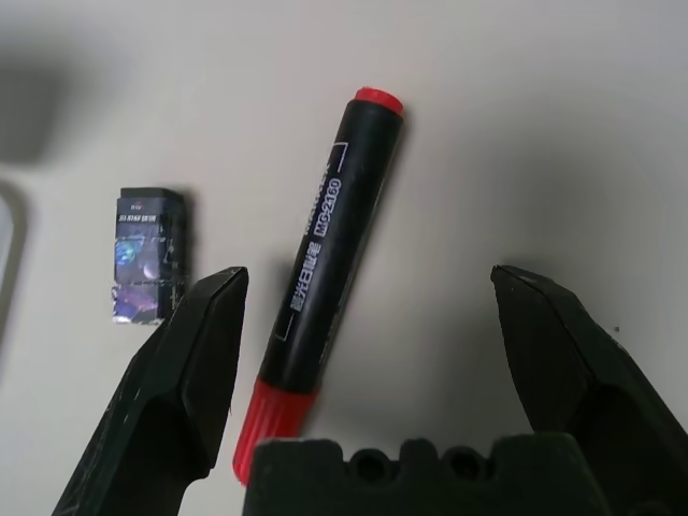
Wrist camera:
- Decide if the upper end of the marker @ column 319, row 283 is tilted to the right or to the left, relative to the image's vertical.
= Right
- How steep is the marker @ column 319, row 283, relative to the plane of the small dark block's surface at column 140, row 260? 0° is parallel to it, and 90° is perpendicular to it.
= 3°
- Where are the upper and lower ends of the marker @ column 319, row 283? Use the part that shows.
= column 383, row 91 and column 252, row 488
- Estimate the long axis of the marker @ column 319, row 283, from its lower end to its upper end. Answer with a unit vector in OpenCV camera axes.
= x=0.31, y=-0.95, z=0.01
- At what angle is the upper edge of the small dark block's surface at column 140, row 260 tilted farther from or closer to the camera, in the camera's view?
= 4° farther
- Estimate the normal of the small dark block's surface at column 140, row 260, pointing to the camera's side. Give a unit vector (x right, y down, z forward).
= x=0.03, y=-0.06, z=-1.00
